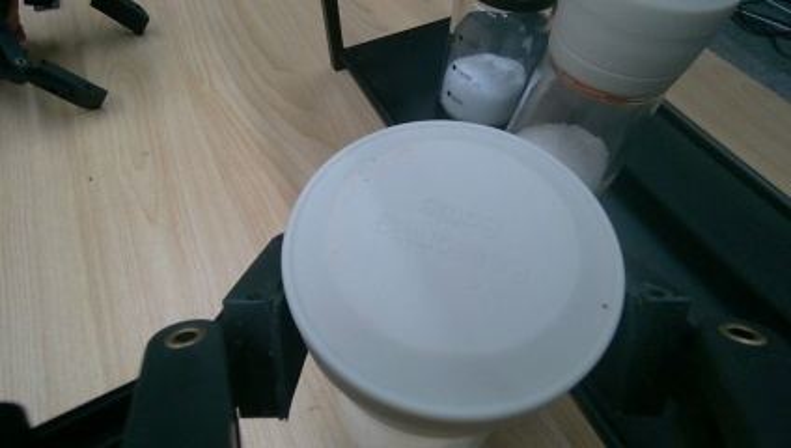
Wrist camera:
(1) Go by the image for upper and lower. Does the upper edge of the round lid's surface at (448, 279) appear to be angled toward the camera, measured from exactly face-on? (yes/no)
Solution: No.
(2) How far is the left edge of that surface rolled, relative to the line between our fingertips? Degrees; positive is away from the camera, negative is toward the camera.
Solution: 0
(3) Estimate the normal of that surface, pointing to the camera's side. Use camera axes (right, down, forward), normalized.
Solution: x=0.01, y=-0.52, z=-0.85
